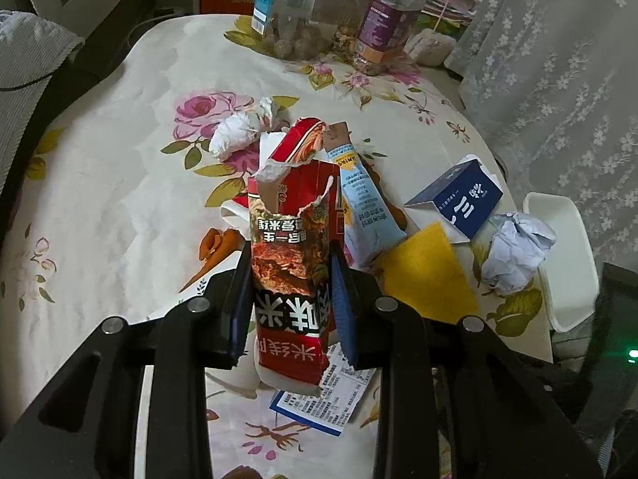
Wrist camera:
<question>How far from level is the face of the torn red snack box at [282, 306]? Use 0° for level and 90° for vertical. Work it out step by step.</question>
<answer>Normal (right, down, forward): x=-0.12, y=0.18, z=-0.98
Up: x=0.26, y=-0.35, z=-0.90
Result: 38°</answer>
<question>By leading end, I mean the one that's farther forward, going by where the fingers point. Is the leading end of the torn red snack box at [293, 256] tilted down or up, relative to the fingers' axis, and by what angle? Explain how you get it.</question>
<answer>Ends: upper [299, 118]; lower [286, 393]
Axis, lower to upper (right, down, forward): x=0.04, y=-1.00, z=-0.08
Fingers: x=-0.09, y=-0.46, z=0.88
Result: up by 67°</answer>
